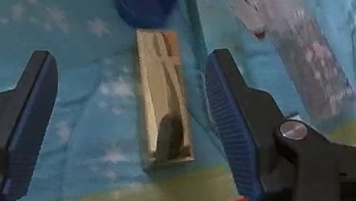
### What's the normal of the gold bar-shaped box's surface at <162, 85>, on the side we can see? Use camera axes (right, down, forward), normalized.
(0.26, -0.32, -0.91)

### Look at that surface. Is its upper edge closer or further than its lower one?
Further

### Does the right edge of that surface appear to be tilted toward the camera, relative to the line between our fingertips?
No

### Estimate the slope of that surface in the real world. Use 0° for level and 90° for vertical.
1 deg

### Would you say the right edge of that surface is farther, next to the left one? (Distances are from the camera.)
Yes

